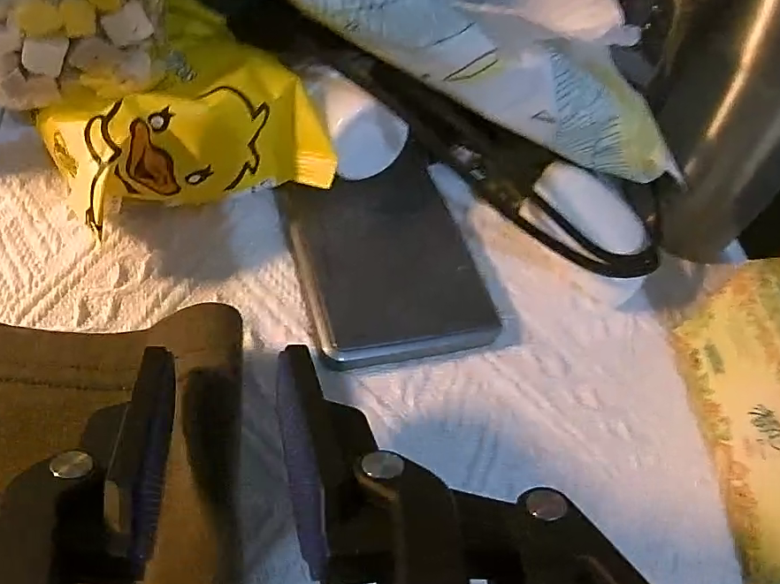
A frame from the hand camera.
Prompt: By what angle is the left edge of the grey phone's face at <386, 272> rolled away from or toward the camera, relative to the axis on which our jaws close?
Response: toward the camera by 4°

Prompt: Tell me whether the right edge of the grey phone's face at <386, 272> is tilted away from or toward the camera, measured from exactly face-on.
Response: away from the camera

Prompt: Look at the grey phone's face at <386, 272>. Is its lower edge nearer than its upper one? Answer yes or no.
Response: yes

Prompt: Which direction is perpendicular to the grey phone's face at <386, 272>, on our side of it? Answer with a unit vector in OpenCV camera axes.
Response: (0.31, -0.53, -0.79)

